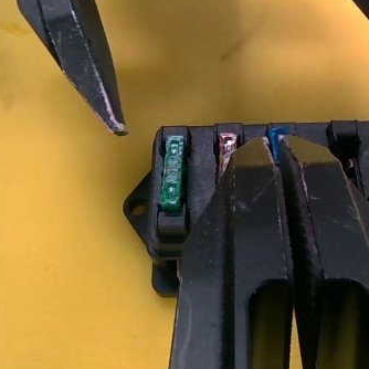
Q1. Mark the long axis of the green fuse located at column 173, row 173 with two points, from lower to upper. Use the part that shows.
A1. column 169, row 211 and column 176, row 136

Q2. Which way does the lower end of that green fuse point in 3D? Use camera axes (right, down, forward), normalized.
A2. [-0.06, 0.86, -0.50]

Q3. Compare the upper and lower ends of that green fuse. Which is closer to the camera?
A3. Lower

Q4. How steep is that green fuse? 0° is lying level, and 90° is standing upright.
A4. 9 degrees

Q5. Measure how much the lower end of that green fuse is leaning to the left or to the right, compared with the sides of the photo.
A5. Left by 6 degrees

